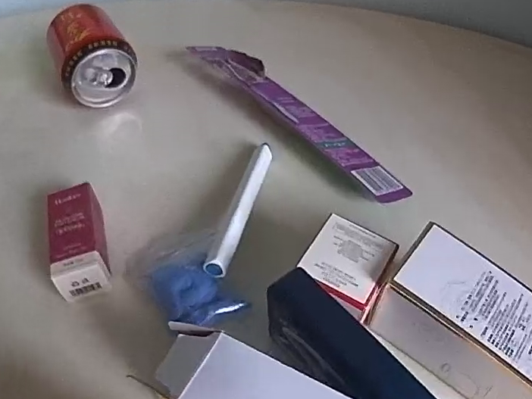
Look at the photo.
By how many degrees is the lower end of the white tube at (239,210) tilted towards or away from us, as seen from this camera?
46 degrees towards.
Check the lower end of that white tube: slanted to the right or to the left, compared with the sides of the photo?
Left.
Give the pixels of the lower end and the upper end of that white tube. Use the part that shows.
(212,277) and (267,144)
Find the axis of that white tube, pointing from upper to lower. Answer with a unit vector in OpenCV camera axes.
(-0.23, 0.64, -0.73)
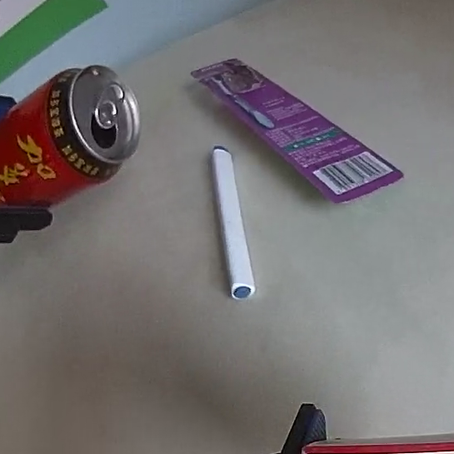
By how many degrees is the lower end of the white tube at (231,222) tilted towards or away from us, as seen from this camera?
47 degrees towards.
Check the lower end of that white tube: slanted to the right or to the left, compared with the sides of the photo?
Right.
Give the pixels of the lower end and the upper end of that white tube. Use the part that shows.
(244,299) and (220,146)
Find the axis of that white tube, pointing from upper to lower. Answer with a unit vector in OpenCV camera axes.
(0.11, 0.70, -0.71)
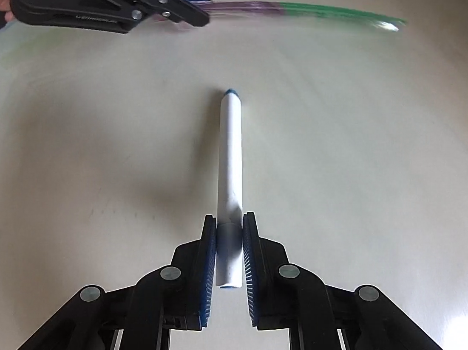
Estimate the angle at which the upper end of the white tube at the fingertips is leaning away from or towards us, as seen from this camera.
31 degrees away.
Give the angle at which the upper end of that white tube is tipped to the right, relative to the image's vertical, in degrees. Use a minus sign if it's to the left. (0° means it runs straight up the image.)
1
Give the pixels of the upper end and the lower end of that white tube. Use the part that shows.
(231,89) and (228,287)
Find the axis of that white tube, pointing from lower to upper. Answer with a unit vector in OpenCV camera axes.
(0.01, -0.87, 0.50)
